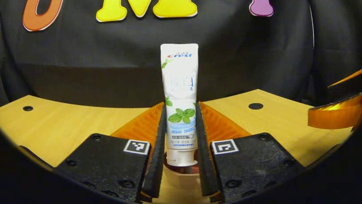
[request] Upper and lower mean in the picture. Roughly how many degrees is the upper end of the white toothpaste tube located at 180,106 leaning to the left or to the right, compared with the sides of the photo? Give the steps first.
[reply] Ends: upper 179,43; lower 183,166
Result: left by 2 deg
